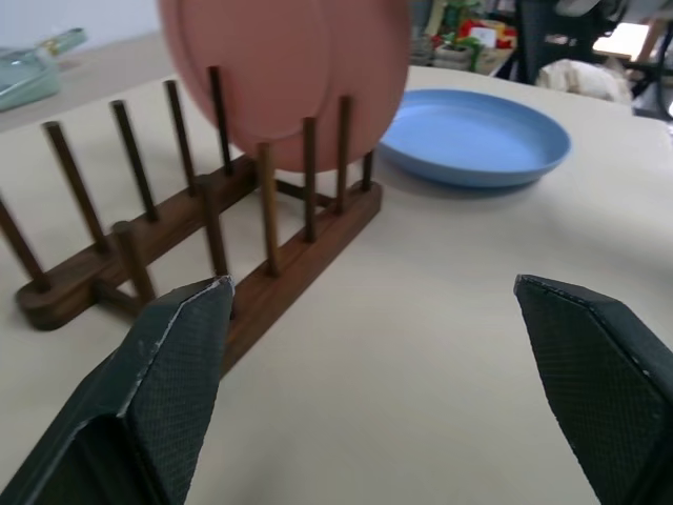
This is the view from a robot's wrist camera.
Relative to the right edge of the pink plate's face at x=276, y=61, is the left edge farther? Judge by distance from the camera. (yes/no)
yes
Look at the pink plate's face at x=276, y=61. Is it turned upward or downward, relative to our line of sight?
downward
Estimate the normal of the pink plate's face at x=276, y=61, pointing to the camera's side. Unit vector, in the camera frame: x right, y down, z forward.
(-0.49, 0.53, -0.69)
